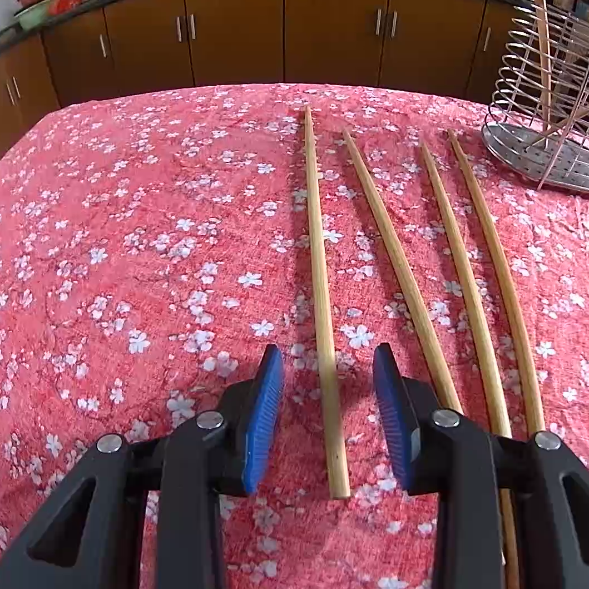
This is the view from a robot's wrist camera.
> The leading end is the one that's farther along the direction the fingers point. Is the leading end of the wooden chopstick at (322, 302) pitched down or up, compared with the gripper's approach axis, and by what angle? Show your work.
Ends: upper (306, 105); lower (339, 498)
Axis, lower to upper (right, down, forward): (-0.02, -0.83, 0.56)
Fingers: (0.09, -0.34, 0.94)
Result: Up by 37°.
